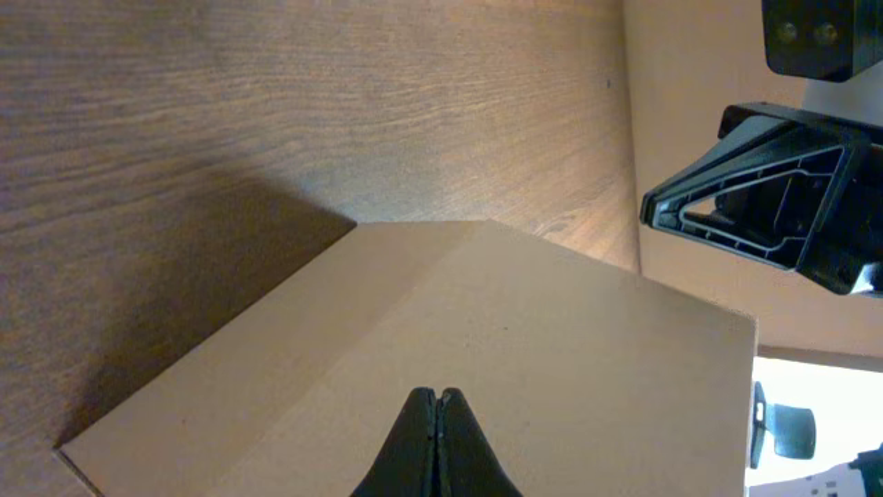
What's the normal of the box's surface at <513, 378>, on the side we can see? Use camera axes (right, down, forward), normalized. x=-0.06, y=-0.82, z=-0.57
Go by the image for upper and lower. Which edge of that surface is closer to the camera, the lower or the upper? Lower.
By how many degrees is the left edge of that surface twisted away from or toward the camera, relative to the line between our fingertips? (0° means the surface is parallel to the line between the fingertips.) 4° away.
